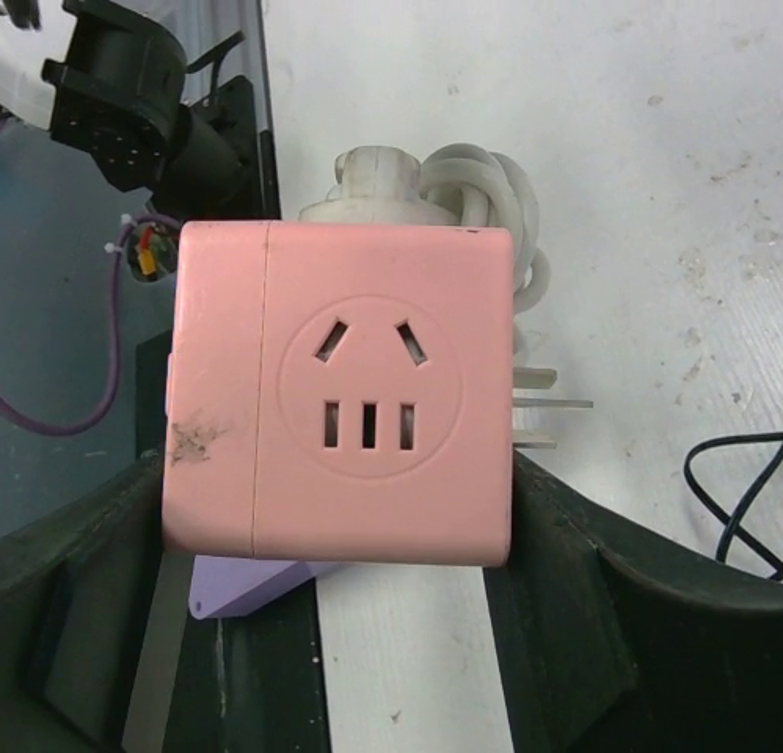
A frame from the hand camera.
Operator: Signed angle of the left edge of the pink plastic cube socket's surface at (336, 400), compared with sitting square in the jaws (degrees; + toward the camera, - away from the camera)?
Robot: -1
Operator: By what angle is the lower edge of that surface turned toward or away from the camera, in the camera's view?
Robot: toward by 5°
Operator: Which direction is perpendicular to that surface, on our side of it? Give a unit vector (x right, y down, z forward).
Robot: (0.05, -0.13, -0.99)
